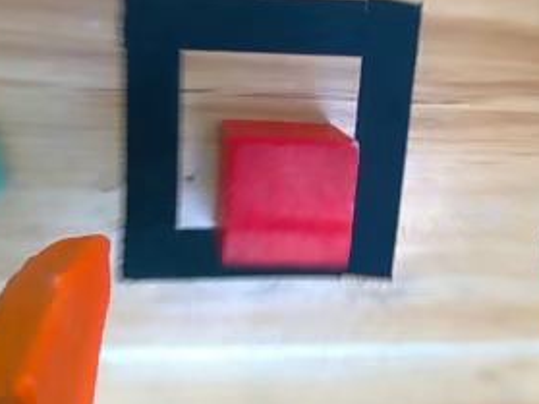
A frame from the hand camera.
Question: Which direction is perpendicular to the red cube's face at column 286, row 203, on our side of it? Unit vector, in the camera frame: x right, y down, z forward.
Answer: (0.16, 0.28, -0.95)

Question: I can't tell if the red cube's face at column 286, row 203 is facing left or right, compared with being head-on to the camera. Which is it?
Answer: Right.

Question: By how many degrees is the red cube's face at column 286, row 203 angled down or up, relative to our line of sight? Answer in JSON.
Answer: {"direction": "down", "degrees": 17}

